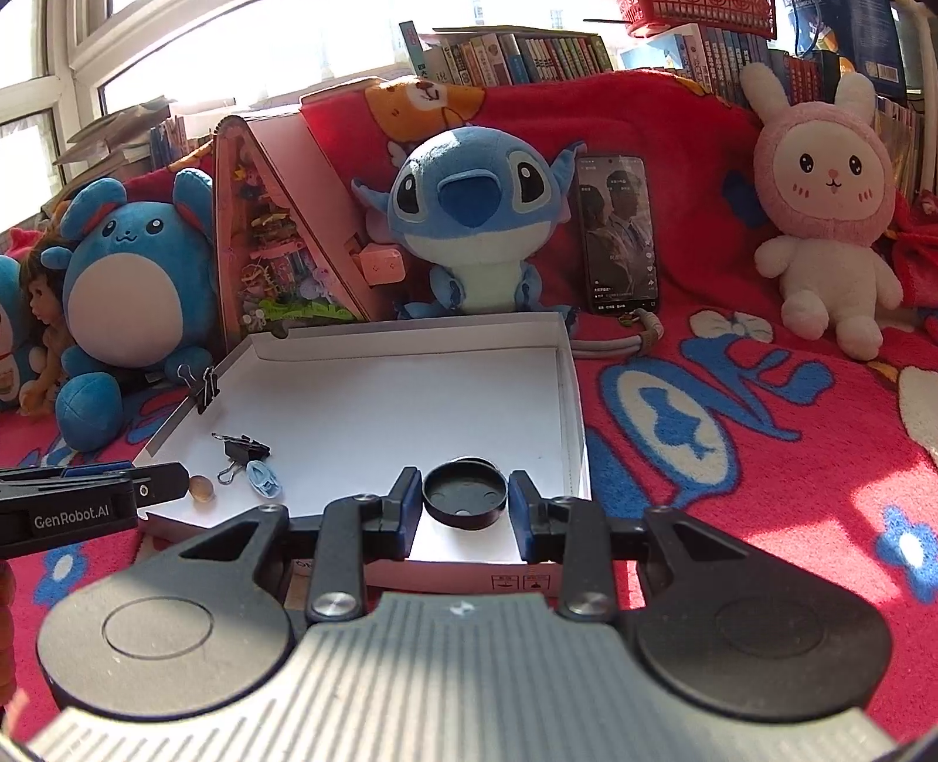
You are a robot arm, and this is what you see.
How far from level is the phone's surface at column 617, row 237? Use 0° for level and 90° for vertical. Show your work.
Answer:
Normal (right, down, forward): x=-0.05, y=0.22, z=-0.97
Up: x=-0.11, y=-0.80, z=-0.58
Result: 67 deg
